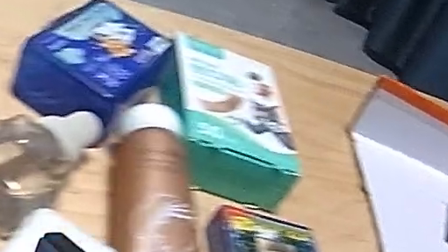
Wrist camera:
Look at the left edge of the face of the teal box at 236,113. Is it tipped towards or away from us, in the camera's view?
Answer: towards us
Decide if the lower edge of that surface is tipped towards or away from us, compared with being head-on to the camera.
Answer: towards us
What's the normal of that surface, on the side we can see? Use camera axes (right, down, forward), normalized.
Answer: [0.47, -0.71, -0.52]
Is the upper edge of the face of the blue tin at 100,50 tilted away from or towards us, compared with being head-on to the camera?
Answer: away from us
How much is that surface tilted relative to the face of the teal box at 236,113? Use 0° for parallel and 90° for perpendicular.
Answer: 1 degree
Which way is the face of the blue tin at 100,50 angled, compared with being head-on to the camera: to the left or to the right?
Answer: to the right
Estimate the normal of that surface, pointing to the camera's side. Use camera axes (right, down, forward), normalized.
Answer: [0.48, -0.72, -0.50]
